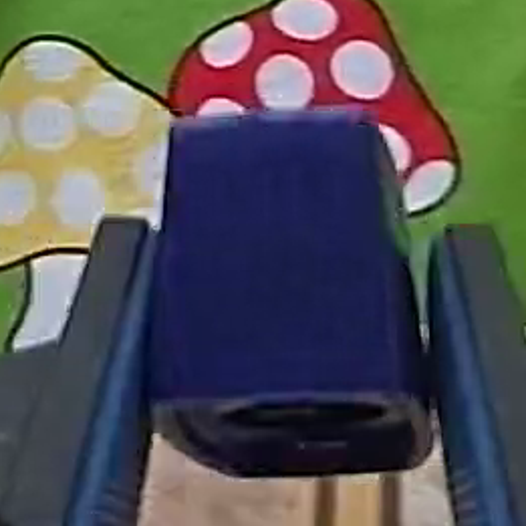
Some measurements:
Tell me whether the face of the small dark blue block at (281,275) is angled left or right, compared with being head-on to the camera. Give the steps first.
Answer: Normal (right, down, forward): x=-0.15, y=-0.36, z=-0.92
Result: Left
